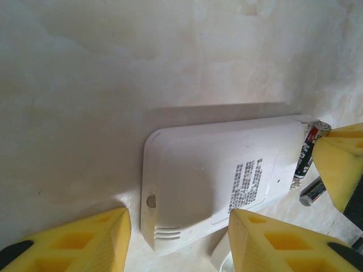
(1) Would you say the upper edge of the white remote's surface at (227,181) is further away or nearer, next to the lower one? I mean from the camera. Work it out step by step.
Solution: Normal (right, down, forward): [0.57, 0.28, -0.77]
Result: nearer
